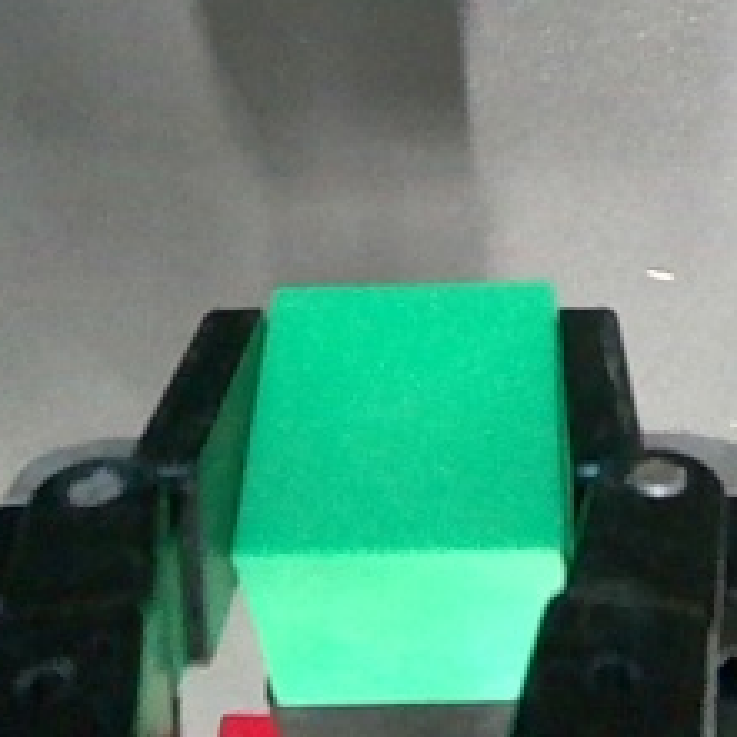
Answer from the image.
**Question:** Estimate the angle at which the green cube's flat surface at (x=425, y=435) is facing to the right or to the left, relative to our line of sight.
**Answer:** 4° left

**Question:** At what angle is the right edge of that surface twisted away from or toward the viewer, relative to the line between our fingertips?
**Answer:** 1° toward

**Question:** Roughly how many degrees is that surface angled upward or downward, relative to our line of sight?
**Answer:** 31° up

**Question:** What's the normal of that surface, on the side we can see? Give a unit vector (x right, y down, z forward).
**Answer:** [-0.10, -0.55, -0.83]

